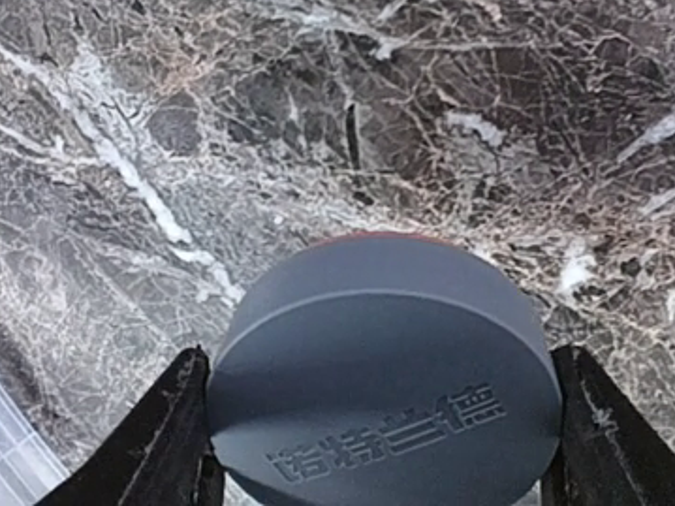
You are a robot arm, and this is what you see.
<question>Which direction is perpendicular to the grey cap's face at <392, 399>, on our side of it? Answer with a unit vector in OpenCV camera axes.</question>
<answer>[-0.09, 0.43, -0.90]</answer>
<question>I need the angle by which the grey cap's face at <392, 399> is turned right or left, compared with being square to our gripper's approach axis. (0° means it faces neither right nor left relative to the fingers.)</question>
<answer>1 degree left.</answer>
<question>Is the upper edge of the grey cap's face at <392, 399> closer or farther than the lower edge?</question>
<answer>Closer.</answer>
